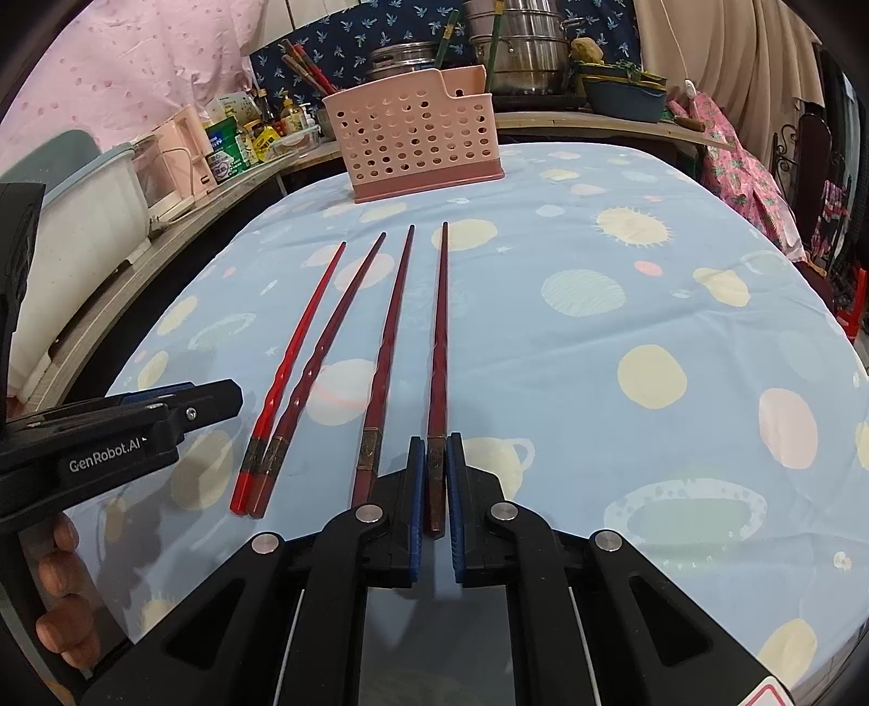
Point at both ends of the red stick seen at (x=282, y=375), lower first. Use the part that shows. (x=236, y=514) and (x=345, y=242)
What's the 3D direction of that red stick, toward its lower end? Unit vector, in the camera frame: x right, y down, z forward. x=-0.02, y=0.71, z=-0.71
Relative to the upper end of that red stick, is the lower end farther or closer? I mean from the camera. Closer
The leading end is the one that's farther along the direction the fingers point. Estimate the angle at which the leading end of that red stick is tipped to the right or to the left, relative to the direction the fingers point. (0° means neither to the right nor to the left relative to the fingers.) Right by 1°
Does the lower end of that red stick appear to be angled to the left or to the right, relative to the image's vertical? Left
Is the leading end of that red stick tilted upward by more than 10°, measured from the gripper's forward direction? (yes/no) Yes
